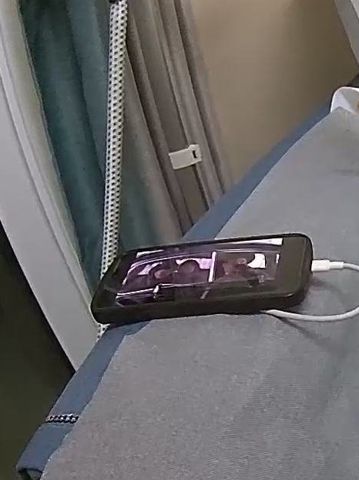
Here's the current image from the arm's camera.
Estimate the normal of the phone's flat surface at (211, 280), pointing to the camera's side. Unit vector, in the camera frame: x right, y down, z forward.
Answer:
[-0.24, -0.84, -0.49]
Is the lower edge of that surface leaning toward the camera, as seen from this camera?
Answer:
yes
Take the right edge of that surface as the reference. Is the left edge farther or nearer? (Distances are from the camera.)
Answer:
farther
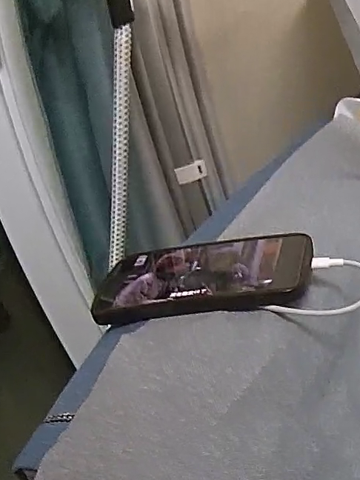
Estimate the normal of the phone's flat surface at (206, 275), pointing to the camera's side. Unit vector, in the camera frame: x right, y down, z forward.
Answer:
[-0.25, -0.86, -0.45]
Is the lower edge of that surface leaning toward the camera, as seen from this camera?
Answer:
yes
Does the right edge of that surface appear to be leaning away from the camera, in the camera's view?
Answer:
no
